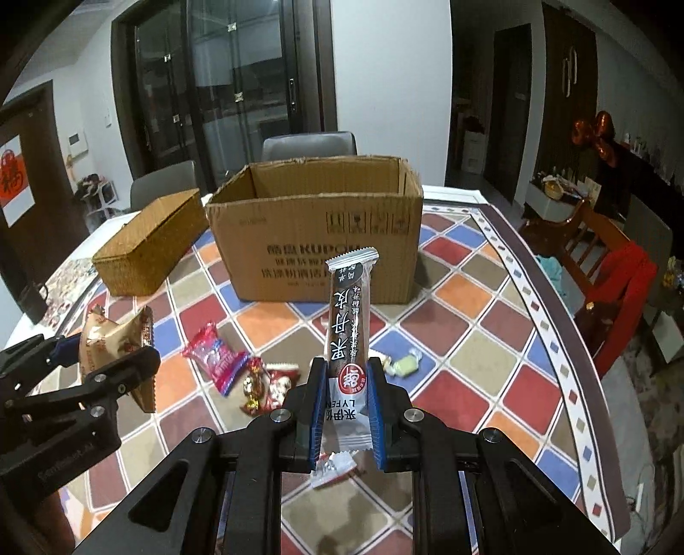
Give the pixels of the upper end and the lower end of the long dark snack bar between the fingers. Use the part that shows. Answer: (348, 247) and (347, 453)
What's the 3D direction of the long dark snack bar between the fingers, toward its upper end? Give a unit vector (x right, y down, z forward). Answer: (0.01, -0.81, 0.59)
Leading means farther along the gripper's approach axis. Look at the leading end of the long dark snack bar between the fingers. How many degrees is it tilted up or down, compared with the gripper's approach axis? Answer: up by 42°
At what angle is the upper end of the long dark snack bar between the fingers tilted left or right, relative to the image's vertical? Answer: 0°
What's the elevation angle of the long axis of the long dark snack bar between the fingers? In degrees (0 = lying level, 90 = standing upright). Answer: 13°
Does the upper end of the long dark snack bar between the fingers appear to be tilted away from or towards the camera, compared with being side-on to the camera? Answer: away from the camera
